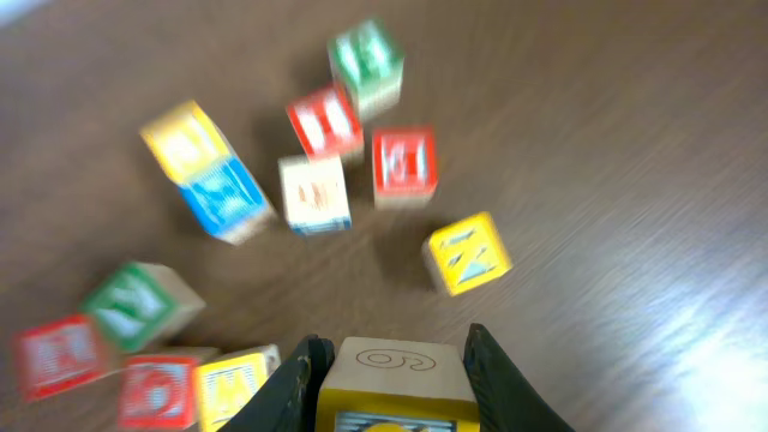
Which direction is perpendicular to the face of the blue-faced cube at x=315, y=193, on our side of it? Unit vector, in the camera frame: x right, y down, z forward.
x=0.11, y=-0.14, z=-0.98

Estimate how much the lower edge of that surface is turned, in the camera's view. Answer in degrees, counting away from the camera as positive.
-11

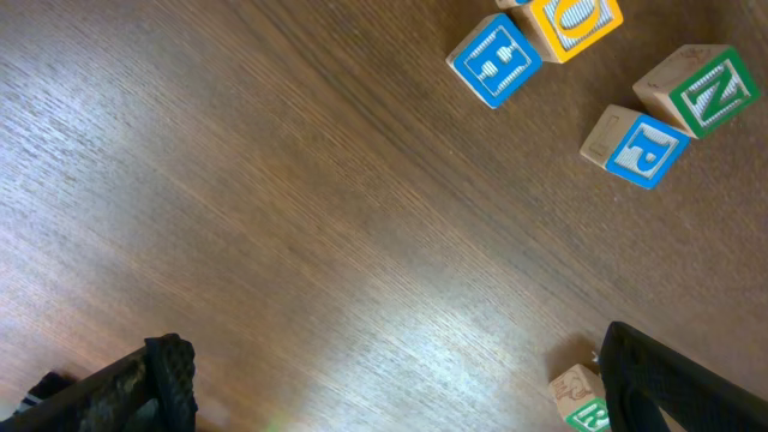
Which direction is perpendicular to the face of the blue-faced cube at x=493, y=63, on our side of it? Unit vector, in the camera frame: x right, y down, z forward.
x=-0.04, y=0.41, z=-0.91

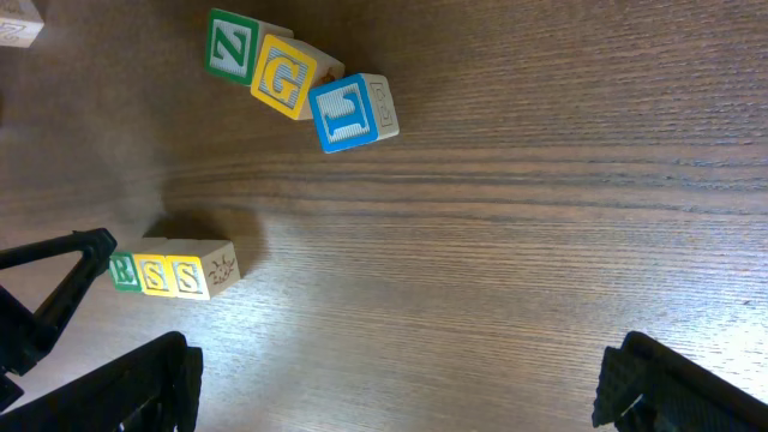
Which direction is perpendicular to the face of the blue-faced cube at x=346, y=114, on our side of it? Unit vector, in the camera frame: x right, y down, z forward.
x=-0.32, y=0.29, z=-0.90

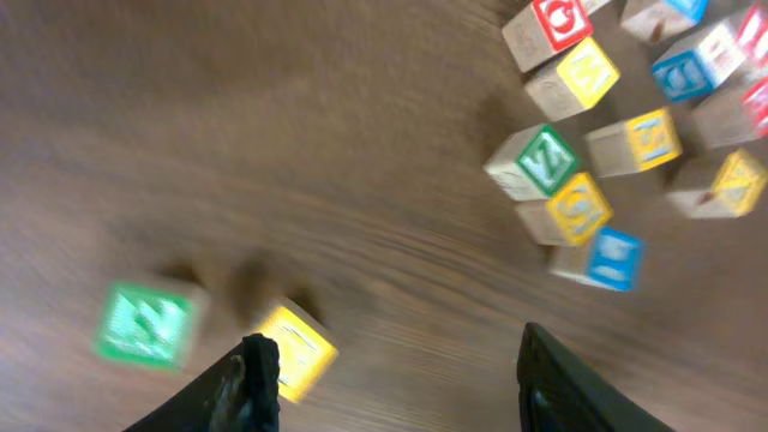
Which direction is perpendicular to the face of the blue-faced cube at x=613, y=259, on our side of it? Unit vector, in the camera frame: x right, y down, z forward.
x=0.21, y=-0.03, z=-0.98

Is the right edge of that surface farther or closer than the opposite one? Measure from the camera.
Farther

